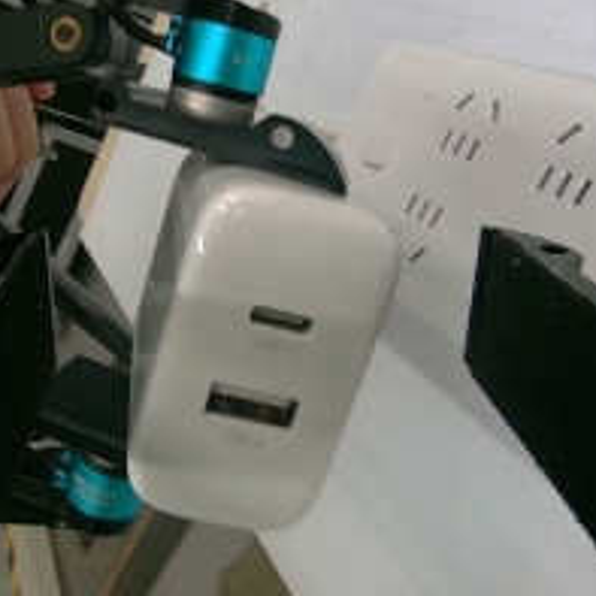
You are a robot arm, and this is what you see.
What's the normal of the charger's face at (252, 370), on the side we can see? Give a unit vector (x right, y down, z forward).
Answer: x=0.14, y=0.35, z=-0.92
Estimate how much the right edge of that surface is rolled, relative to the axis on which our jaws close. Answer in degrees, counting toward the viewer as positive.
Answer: 1
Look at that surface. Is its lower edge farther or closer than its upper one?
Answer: farther
